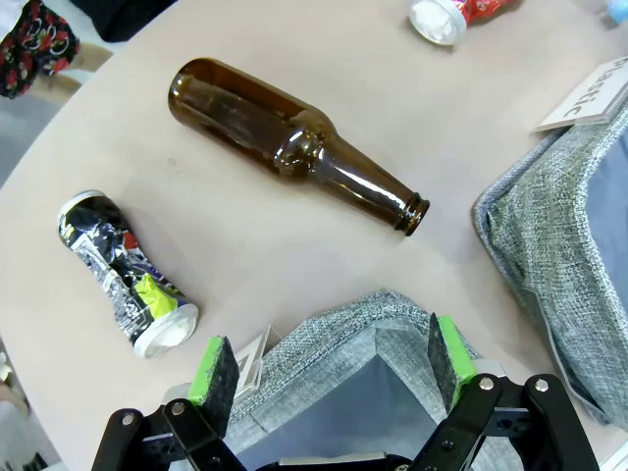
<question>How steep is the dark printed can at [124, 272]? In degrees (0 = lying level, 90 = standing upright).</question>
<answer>1 degree</answer>
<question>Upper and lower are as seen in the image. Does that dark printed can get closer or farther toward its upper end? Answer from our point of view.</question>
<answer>Farther</answer>
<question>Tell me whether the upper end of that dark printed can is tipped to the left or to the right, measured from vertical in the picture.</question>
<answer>To the left</answer>
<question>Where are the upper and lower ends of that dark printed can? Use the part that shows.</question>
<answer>[78, 194] and [177, 346]</answer>
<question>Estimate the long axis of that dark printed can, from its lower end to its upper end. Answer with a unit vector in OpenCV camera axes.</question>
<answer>(-0.67, -0.71, 0.19)</answer>
